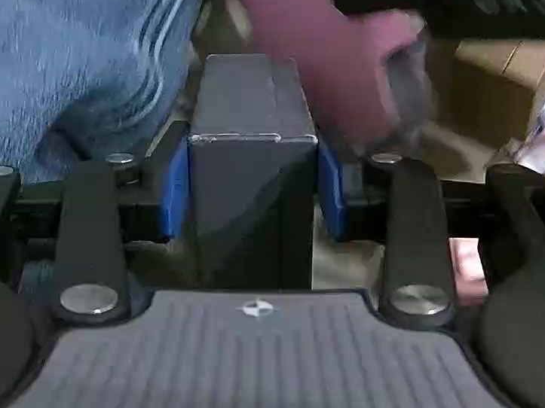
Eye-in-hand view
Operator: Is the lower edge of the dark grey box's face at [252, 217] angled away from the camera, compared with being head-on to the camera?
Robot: Yes.
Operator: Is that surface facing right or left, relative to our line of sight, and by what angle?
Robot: 0 degrees.
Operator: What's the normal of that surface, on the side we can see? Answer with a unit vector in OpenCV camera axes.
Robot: [0.03, 0.47, -0.88]
